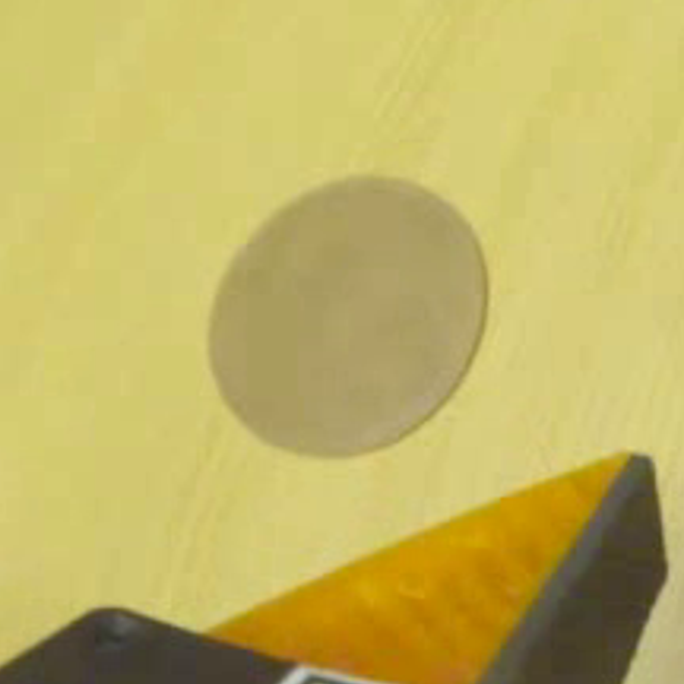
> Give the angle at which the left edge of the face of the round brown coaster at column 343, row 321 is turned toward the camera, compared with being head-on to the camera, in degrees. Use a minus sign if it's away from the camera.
-34
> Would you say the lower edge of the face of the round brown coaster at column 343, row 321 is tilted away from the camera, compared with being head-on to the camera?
no
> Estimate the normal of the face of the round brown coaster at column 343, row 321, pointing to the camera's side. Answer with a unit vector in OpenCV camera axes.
[-0.53, -0.34, -0.78]
